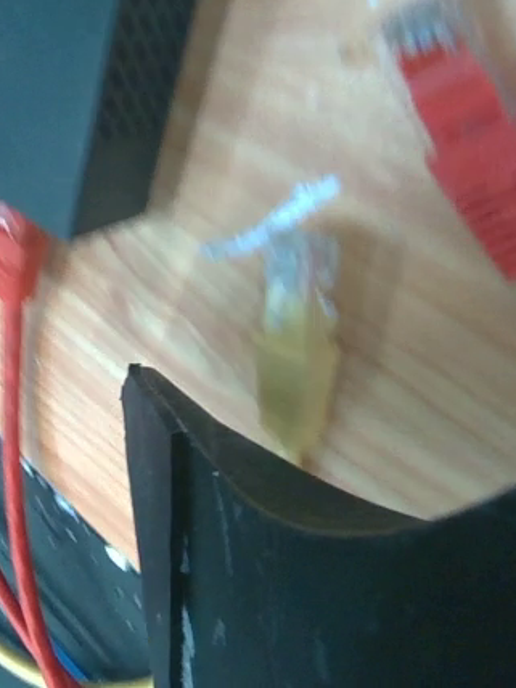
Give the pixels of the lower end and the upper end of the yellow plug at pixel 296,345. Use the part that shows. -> 291,462 and 300,230
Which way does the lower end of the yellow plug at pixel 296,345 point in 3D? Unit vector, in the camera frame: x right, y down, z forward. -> (-0.04, 0.98, 0.17)
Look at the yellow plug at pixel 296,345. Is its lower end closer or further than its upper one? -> further
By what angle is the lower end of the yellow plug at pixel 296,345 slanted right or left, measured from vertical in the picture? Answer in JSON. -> {"direction": "left", "degrees": 2}
